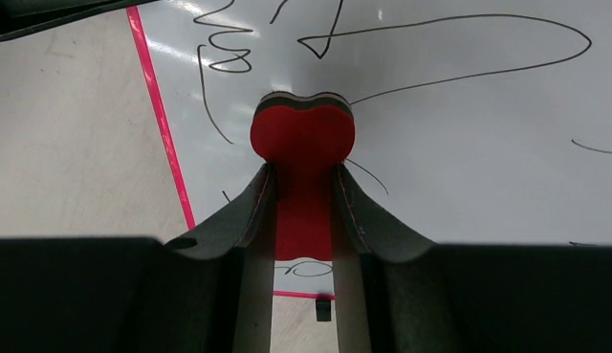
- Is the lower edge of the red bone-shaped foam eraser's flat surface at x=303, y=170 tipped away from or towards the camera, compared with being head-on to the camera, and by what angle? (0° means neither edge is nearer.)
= away from the camera by 29 degrees
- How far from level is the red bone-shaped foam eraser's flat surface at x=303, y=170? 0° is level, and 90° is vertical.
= 23 degrees
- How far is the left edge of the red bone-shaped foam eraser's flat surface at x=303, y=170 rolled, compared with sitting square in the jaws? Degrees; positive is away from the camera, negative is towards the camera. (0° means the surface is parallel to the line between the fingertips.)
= -1
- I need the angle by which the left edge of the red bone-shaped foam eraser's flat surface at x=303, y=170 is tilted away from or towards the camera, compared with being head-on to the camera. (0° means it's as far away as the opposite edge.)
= towards the camera by 1 degree
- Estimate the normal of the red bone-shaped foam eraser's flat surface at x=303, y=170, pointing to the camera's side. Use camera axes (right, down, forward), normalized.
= x=0.02, y=0.50, z=-0.87
